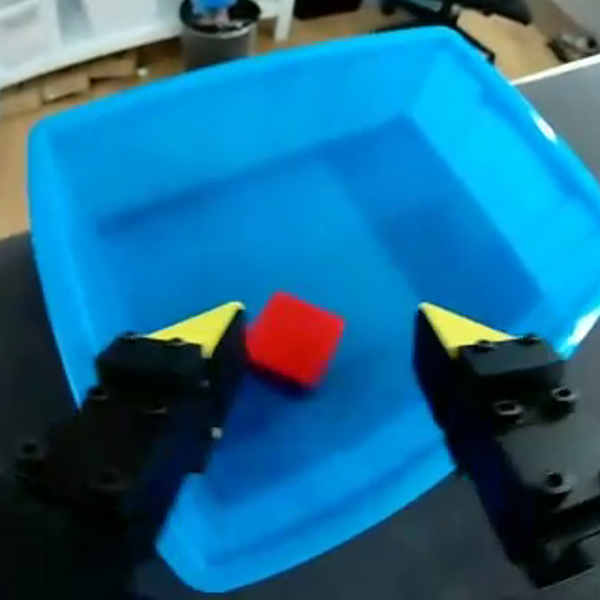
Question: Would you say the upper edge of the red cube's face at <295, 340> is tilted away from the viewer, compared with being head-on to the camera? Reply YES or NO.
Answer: YES

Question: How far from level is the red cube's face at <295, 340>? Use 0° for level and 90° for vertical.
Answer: 0°.

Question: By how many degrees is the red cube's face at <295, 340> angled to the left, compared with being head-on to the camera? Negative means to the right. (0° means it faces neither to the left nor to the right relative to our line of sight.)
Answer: -8

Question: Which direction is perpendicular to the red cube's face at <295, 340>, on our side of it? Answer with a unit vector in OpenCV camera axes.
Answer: (0.15, -0.28, -0.95)

